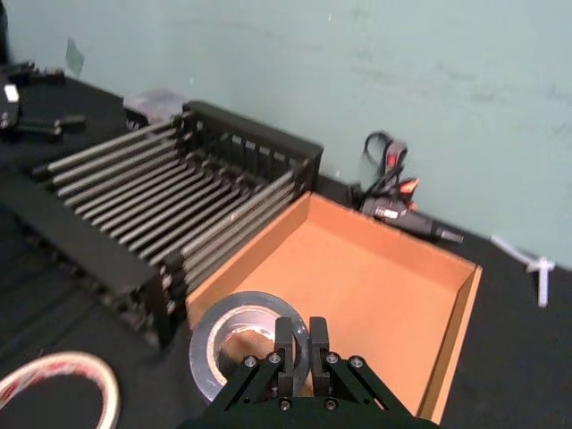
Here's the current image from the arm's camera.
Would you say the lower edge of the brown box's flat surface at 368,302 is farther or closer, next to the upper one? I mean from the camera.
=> closer
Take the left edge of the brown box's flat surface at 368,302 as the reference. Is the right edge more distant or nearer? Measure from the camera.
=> more distant
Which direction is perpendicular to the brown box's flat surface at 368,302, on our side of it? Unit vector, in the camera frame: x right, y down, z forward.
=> (0.09, -0.78, -0.61)
